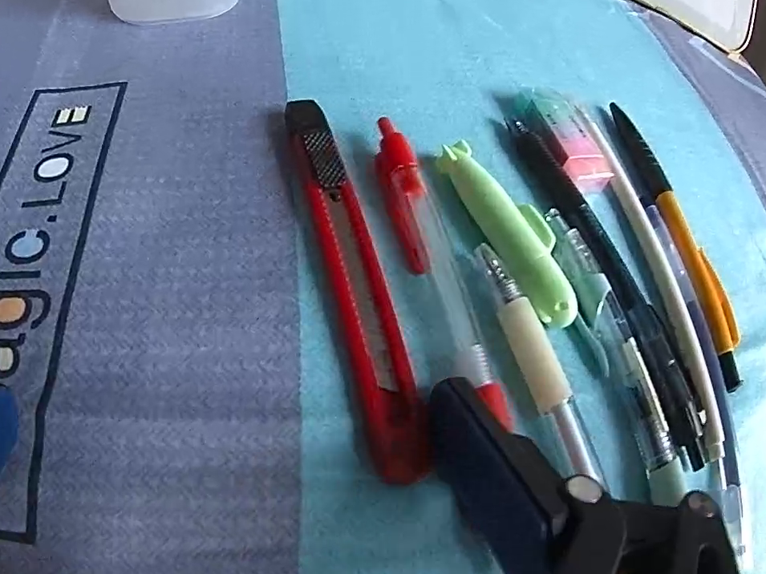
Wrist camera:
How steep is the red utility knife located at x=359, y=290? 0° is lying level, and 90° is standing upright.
1°.

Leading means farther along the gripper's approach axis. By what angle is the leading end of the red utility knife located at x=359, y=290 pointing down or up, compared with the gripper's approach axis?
43° up.

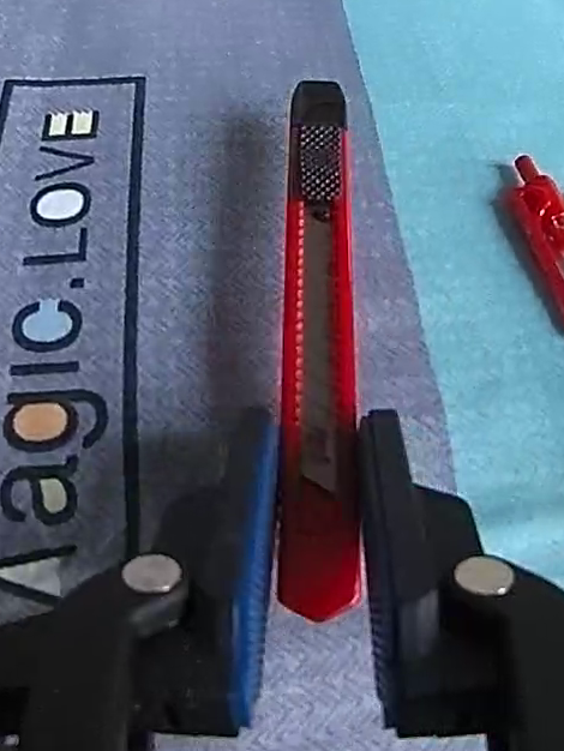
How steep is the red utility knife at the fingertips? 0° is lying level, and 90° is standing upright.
7°.

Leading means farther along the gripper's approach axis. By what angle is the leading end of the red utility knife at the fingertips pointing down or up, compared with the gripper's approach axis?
32° up.

